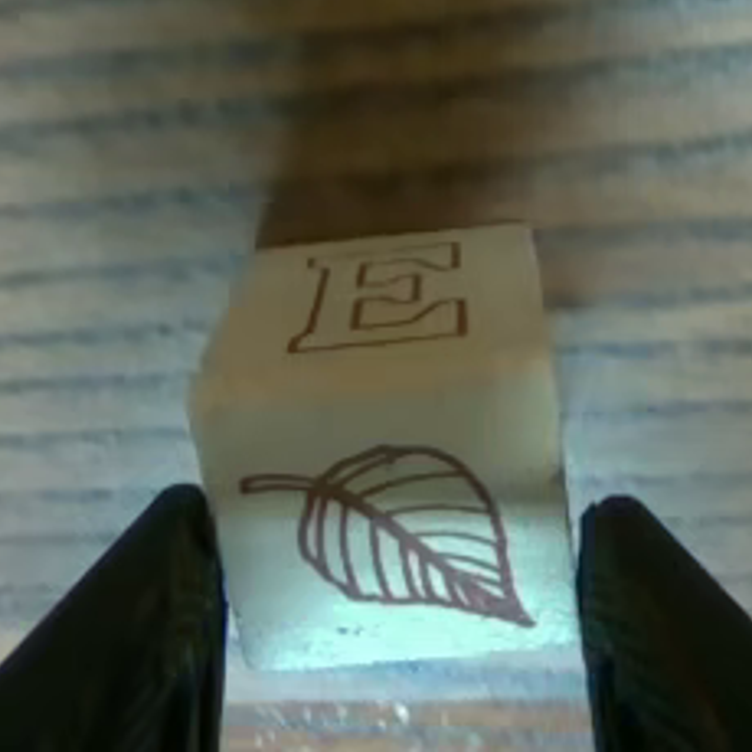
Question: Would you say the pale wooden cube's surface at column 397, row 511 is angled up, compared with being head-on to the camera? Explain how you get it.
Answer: Normal (right, down, forward): (-0.03, 0.47, -0.88)
Result: no

